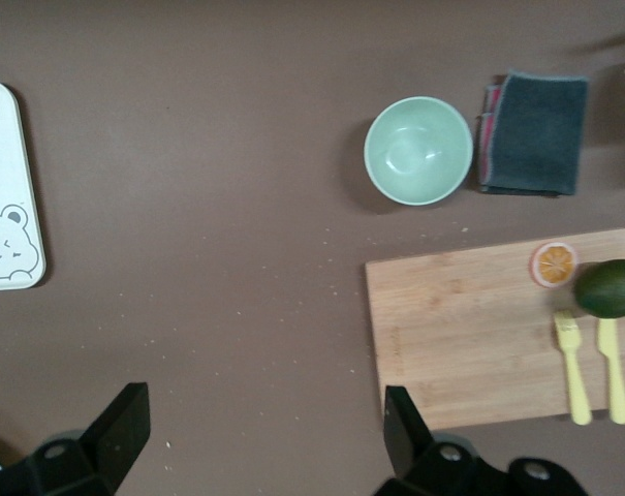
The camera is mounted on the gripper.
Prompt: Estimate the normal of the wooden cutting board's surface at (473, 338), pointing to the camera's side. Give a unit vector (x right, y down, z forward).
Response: x=0.00, y=0.13, z=-0.99

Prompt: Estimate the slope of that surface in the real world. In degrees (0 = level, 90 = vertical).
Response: 0°

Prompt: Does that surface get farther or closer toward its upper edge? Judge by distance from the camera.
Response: closer

